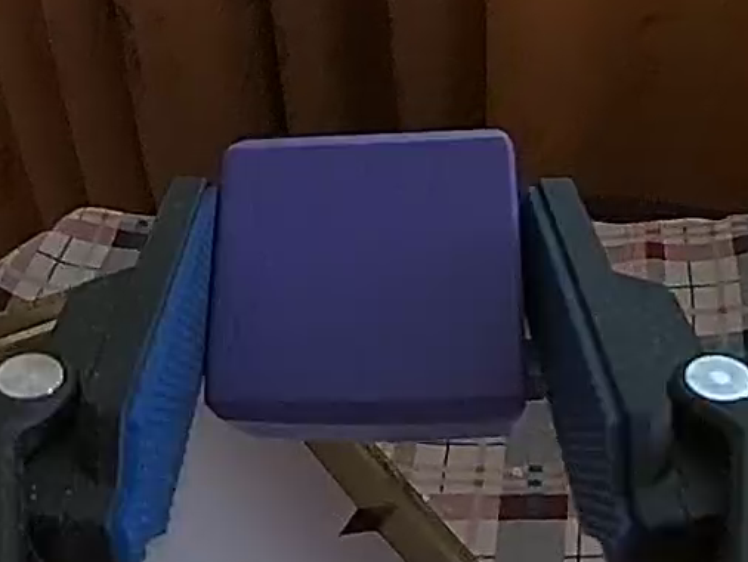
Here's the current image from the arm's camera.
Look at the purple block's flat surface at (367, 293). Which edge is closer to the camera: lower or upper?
lower
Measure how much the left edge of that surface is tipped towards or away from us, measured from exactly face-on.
5° away
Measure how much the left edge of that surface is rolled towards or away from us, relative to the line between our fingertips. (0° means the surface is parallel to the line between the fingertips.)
5° away
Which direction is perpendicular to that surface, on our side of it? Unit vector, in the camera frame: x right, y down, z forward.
x=-0.08, y=-0.33, z=-0.94
